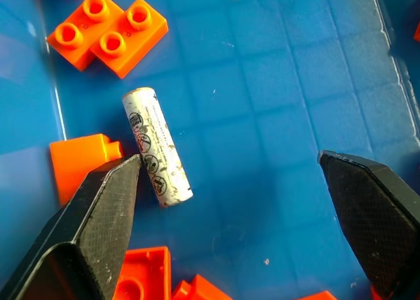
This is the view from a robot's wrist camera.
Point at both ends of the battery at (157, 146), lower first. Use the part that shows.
(177, 203) and (136, 89)
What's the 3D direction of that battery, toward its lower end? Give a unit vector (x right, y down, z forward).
[0.34, 0.94, 0.02]
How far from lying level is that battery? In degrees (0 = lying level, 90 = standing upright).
4°.
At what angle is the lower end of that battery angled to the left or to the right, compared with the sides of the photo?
20° to the right.
